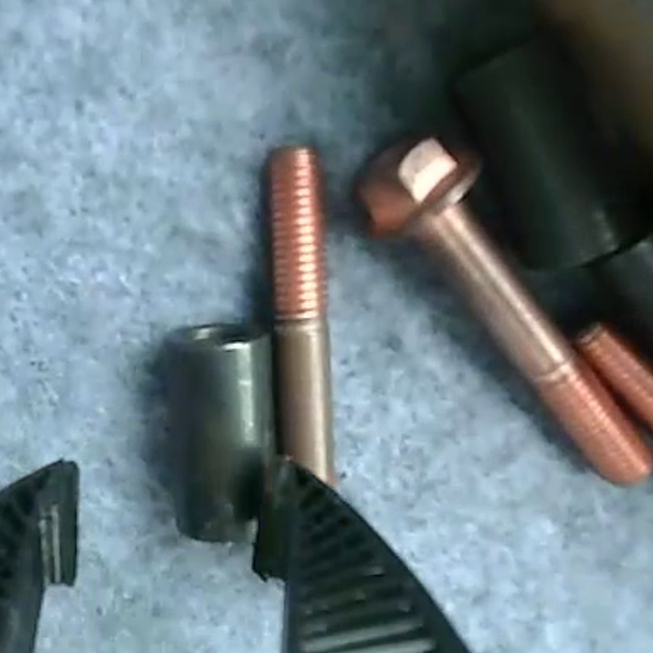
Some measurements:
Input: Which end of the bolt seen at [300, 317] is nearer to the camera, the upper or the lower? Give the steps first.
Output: Ends: lower [309, 486]; upper [292, 146]
Axis, upper to lower (right, down, forward): (0.05, 0.99, 0.16)
Result: upper
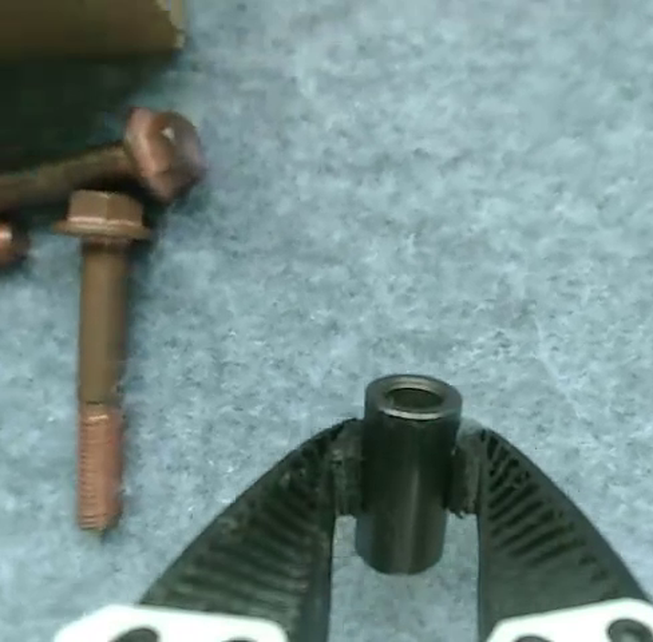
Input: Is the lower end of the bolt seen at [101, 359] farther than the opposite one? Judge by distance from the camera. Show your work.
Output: Ends: lower [95, 531]; upper [107, 192]
Axis, upper to lower (right, down, forward): (-0.07, 0.99, 0.11)
Result: yes
